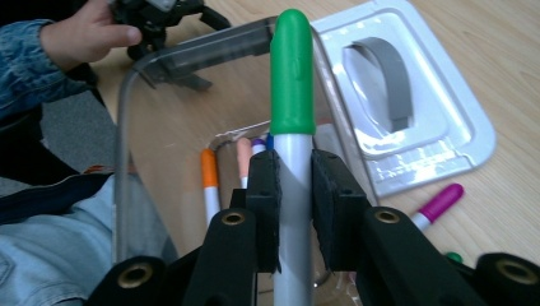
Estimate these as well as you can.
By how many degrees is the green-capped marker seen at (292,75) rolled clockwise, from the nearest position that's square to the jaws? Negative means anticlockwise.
2
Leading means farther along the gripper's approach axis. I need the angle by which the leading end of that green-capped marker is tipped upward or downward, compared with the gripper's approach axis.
65° up.
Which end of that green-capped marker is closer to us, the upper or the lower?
Lower.
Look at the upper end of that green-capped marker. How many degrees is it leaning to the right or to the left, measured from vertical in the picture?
1° right.
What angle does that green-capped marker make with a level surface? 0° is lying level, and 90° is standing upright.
13°.
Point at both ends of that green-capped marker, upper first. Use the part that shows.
(293,9) and (290,134)
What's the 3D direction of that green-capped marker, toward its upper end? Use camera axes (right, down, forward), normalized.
x=0.03, y=-0.99, z=0.12
